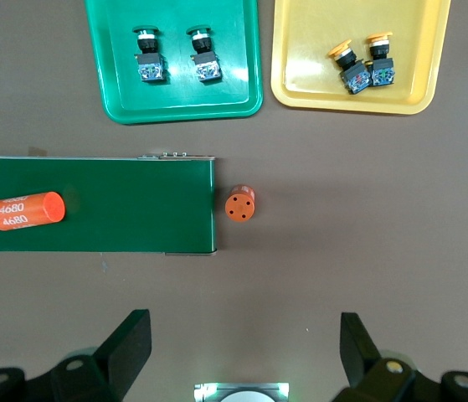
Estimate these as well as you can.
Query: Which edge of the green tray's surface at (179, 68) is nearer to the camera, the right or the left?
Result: The right edge
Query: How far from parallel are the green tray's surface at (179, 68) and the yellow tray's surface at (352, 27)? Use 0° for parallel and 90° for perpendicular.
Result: 0°
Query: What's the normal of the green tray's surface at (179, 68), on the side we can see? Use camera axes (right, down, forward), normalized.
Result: x=-0.07, y=0.23, z=-0.97
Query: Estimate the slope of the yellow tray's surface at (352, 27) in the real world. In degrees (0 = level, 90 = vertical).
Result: 1°
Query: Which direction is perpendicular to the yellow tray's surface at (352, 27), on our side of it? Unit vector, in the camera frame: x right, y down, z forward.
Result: x=-0.07, y=0.23, z=-0.97
